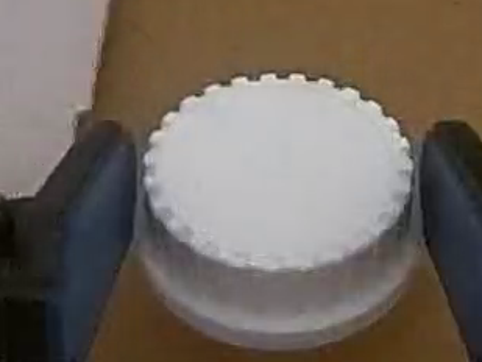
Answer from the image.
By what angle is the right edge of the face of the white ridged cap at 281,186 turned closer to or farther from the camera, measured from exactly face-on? closer by 4 deg
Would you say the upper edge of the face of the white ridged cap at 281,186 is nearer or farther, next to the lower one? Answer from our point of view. farther
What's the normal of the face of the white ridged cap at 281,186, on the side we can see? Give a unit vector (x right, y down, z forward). x=-0.07, y=-0.63, z=-0.77
